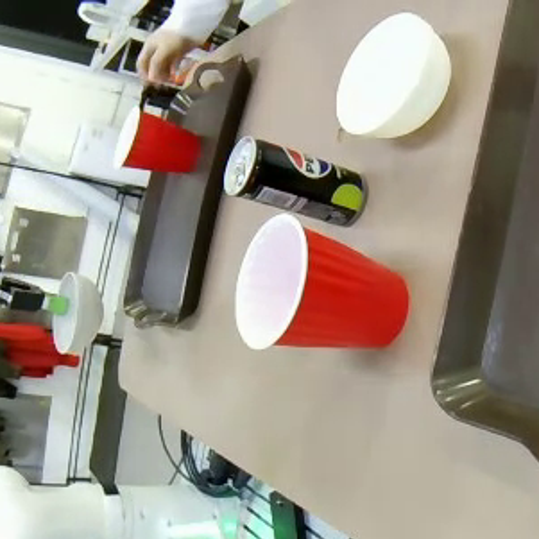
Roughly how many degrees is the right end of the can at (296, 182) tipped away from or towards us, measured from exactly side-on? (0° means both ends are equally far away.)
away by 28°
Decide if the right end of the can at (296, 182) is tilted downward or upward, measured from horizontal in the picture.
down
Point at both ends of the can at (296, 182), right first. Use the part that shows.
(363, 206) and (229, 160)
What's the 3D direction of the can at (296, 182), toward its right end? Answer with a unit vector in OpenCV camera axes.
x=0.86, y=0.22, z=0.46
